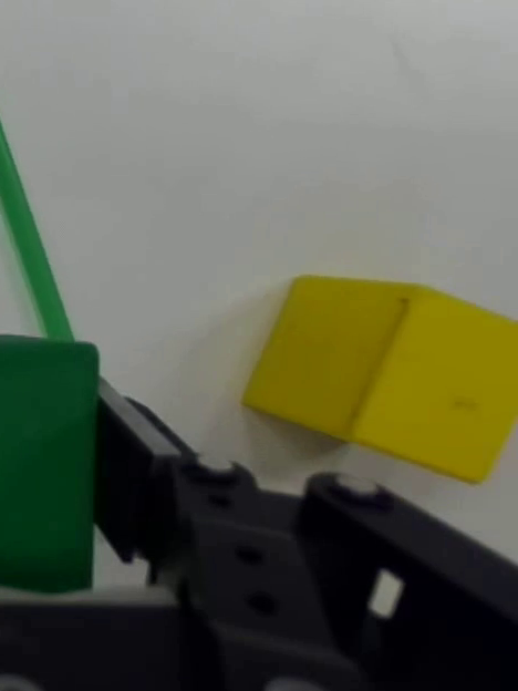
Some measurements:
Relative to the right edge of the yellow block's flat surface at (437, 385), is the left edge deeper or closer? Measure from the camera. Closer.
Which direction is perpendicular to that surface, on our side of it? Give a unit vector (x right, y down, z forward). x=0.59, y=0.11, z=-0.80
